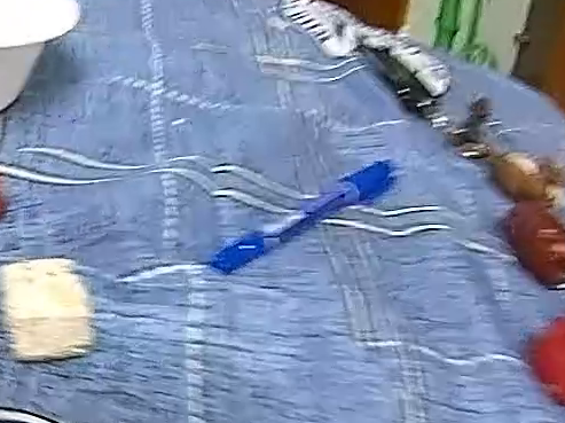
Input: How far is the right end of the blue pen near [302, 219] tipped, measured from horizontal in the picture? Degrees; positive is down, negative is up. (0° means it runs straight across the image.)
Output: -29
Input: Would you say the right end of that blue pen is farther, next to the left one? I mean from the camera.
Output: Yes
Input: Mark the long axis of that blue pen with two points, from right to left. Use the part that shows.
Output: [394, 167] and [209, 271]
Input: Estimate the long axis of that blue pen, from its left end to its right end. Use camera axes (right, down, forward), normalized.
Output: [0.57, -0.30, 0.77]
